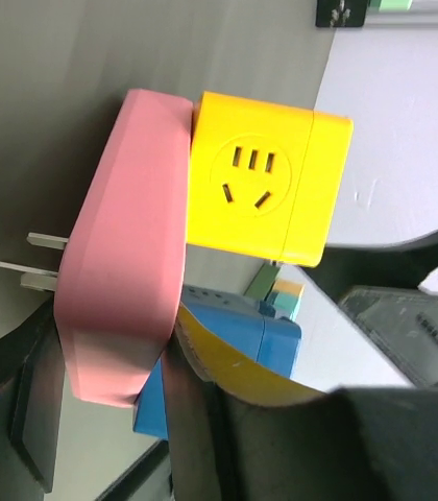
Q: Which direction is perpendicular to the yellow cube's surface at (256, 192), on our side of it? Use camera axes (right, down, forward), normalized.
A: [0.25, 0.10, -0.96]
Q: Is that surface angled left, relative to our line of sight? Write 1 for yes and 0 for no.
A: 0
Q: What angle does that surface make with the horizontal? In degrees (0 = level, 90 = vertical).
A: 61 degrees
